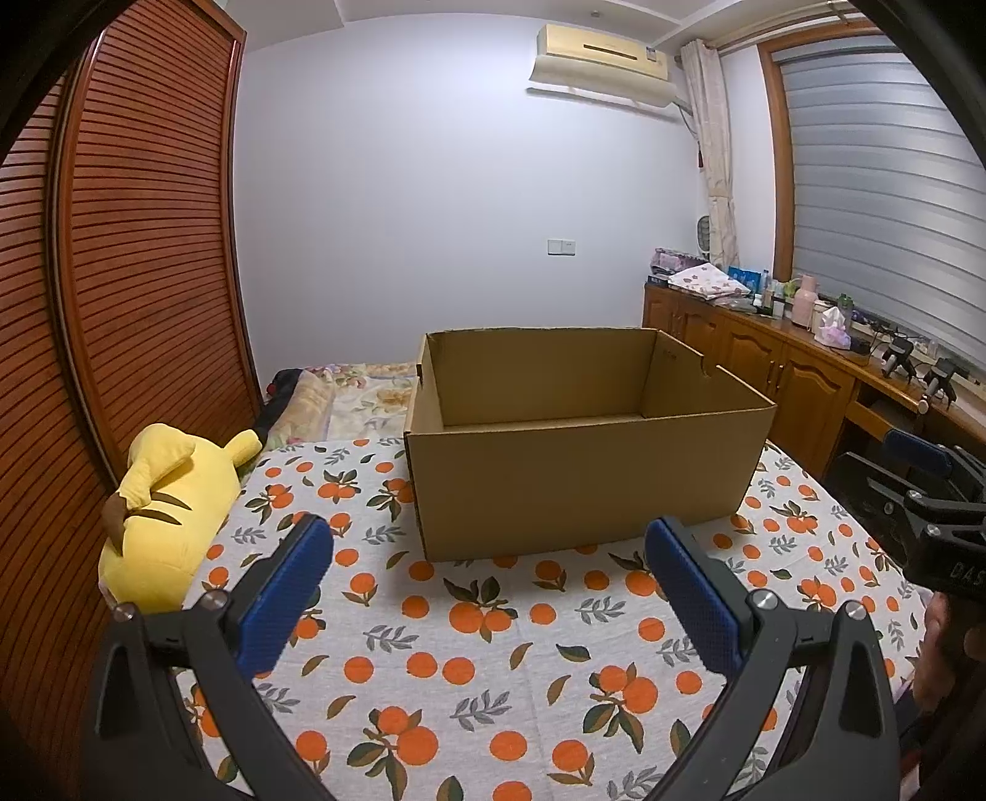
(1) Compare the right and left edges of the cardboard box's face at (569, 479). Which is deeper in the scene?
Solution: Right.
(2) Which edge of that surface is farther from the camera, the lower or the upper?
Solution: Lower.
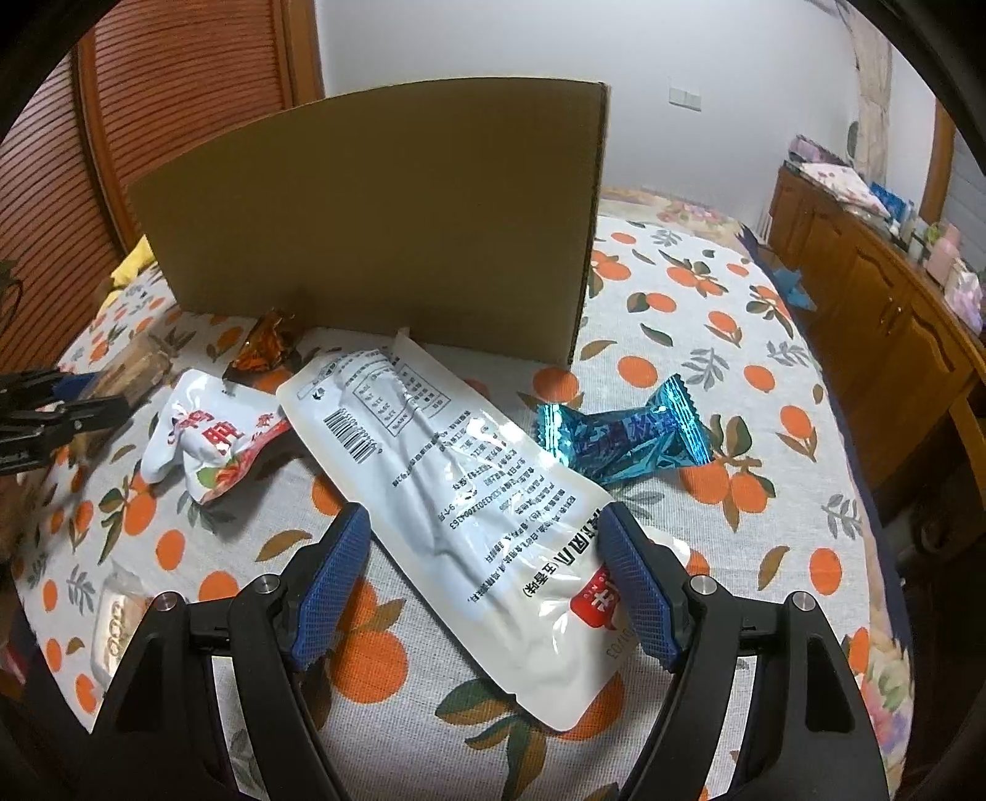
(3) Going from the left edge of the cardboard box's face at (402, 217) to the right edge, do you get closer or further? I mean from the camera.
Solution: Closer.
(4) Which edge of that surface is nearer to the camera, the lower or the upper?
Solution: Upper.
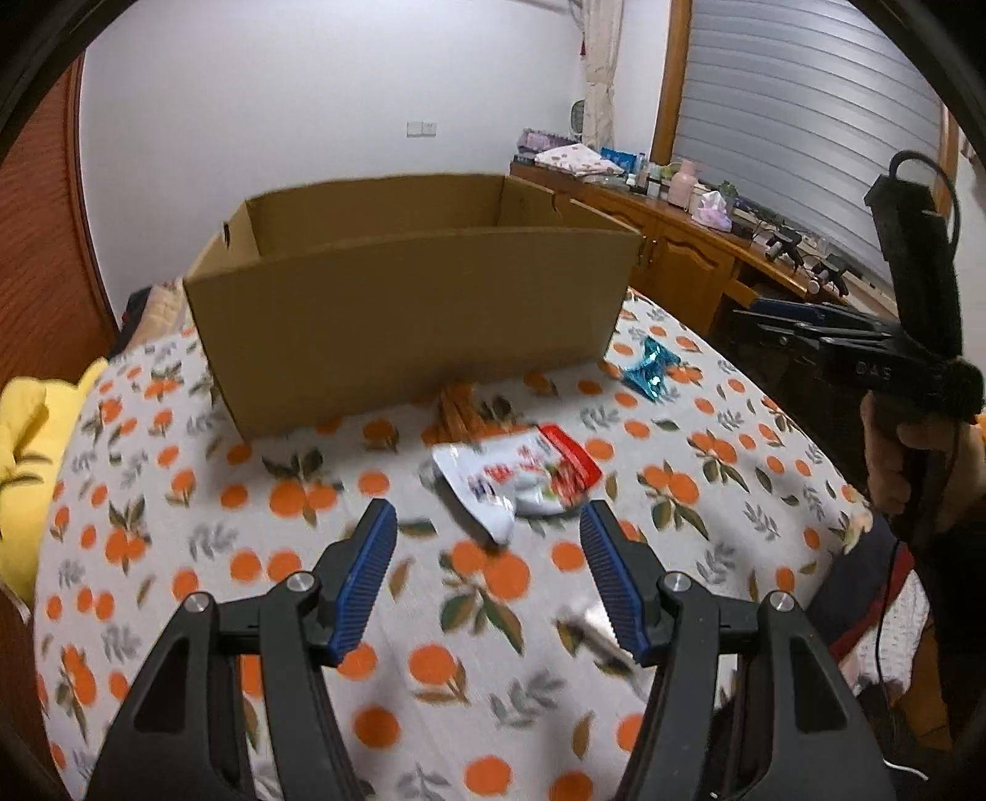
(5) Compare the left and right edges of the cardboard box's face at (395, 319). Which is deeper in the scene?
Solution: Right.
